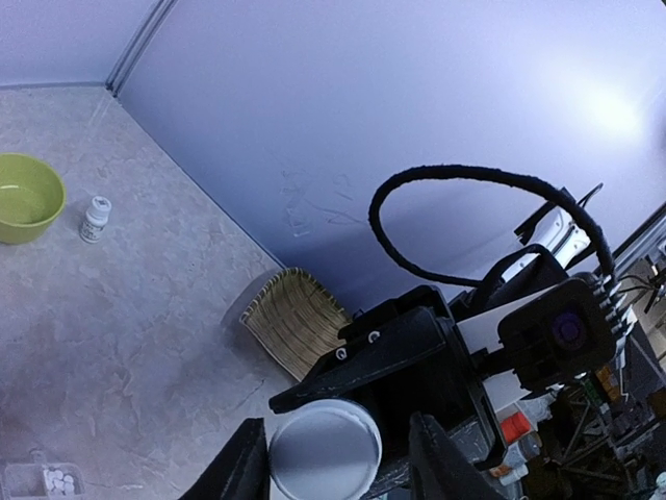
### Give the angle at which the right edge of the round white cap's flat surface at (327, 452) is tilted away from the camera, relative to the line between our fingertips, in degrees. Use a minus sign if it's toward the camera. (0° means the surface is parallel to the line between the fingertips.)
-6

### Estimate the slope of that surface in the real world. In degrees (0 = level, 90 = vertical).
60 degrees

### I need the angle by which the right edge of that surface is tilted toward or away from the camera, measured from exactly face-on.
toward by 8 degrees

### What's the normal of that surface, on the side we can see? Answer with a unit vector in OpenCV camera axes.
(-0.12, -0.33, -0.94)

